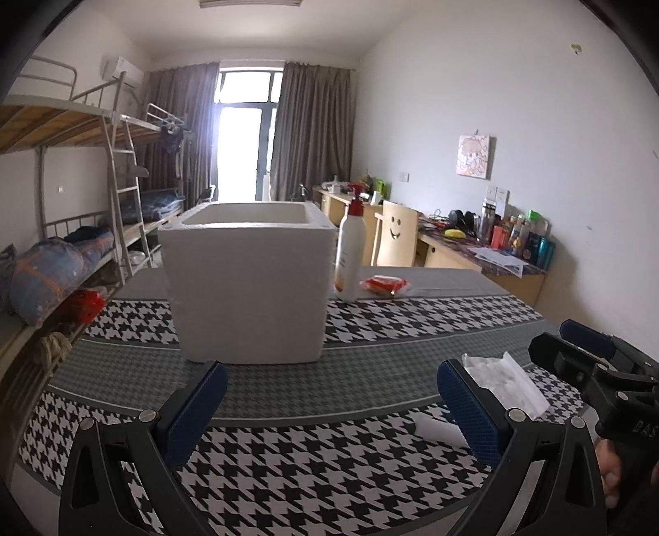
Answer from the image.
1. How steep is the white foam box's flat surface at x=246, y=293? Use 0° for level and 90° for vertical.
90°.
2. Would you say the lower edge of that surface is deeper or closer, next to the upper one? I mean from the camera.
Deeper.
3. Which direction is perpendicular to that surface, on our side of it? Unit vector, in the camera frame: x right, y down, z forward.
x=0.19, y=0.39, z=-0.90
